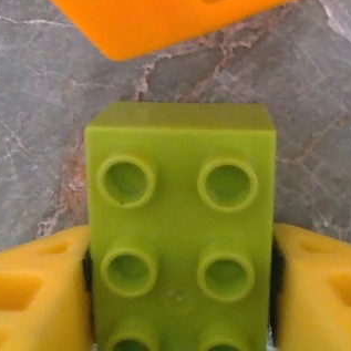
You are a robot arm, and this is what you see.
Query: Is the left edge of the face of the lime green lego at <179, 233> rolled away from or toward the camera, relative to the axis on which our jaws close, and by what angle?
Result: 3° away
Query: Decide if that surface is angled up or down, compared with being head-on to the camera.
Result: down
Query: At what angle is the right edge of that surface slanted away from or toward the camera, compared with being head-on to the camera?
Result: 5° toward
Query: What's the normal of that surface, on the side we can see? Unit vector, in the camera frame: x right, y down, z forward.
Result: [-0.08, 0.38, -0.92]
